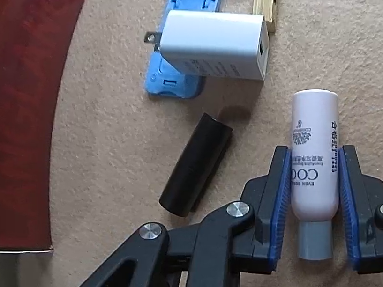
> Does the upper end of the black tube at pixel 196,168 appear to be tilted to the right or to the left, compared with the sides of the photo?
To the right.
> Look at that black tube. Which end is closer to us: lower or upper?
The upper end.
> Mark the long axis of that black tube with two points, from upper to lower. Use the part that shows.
221,122 and 173,214
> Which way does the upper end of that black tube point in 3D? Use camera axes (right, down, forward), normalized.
(0.49, -0.86, -0.11)
